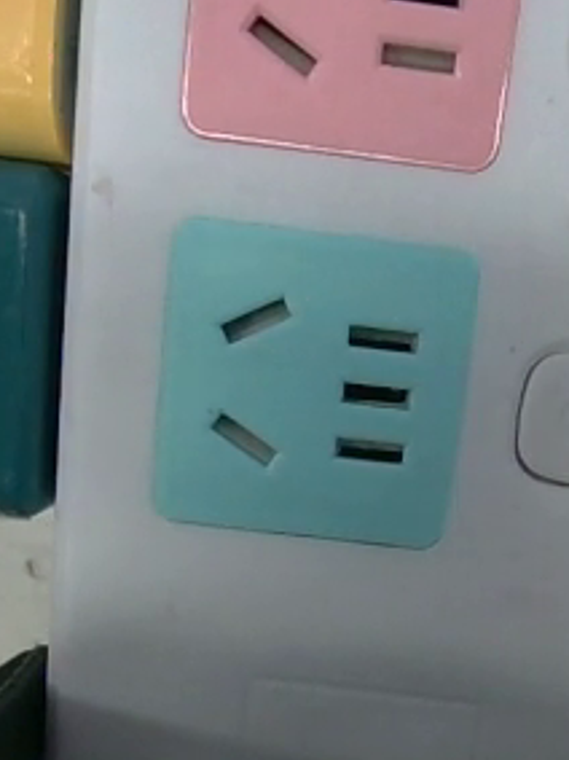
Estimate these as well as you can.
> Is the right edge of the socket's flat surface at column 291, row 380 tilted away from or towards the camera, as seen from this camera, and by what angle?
towards by 6 deg
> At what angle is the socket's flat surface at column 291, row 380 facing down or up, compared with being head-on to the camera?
down by 7 deg
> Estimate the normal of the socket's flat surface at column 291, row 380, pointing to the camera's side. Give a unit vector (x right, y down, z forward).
[-0.11, 0.12, -0.99]
